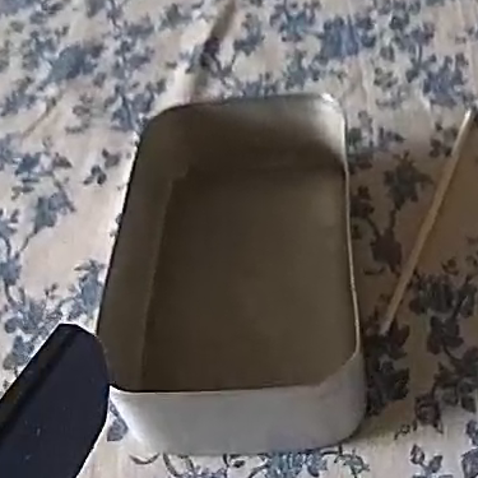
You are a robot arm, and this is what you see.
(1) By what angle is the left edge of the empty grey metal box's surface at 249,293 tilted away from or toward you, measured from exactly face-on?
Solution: 13 deg away
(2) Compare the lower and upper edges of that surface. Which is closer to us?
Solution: Lower
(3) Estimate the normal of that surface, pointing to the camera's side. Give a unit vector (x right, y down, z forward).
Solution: x=-0.17, y=-0.68, z=-0.71
